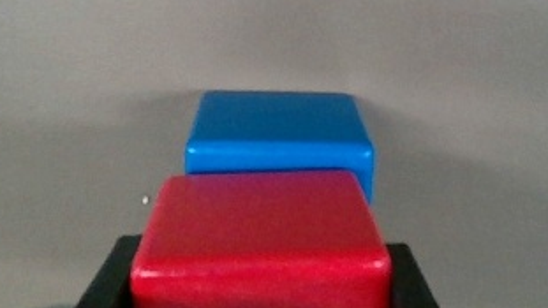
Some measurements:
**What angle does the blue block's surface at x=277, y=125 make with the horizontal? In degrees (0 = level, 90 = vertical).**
88°

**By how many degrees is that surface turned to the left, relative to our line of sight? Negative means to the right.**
-4

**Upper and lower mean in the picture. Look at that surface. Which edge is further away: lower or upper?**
Upper

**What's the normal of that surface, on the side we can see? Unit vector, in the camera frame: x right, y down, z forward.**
[0.02, -0.92, -0.39]

